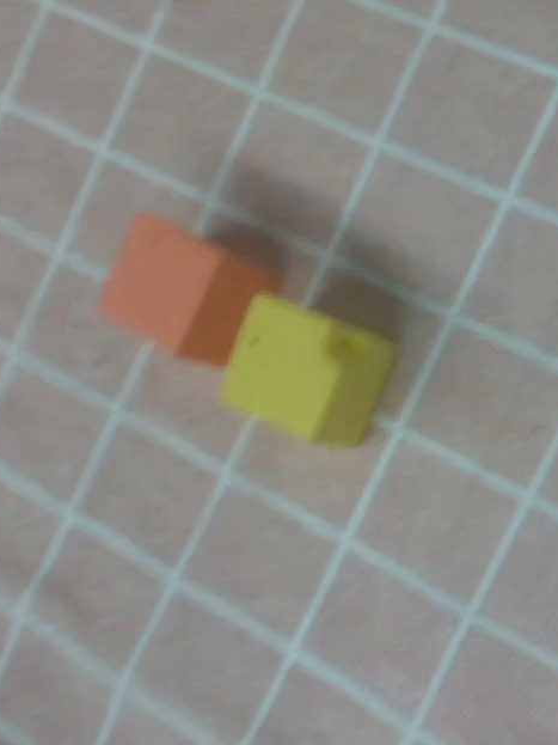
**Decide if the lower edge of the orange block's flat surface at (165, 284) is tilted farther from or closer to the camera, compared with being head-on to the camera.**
Closer.

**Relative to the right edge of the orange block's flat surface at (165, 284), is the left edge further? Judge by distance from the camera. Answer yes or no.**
Yes.

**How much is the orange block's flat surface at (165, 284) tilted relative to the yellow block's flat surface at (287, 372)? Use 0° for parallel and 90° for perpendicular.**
6 deg.

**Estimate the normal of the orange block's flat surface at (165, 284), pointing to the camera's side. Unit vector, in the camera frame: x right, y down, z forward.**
(-0.51, -0.11, -0.86)

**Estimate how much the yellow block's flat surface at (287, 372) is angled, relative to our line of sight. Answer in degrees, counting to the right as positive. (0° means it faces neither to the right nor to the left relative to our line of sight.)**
-25

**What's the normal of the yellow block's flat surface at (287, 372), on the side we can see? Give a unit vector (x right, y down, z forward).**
(-0.43, -0.05, -0.90)

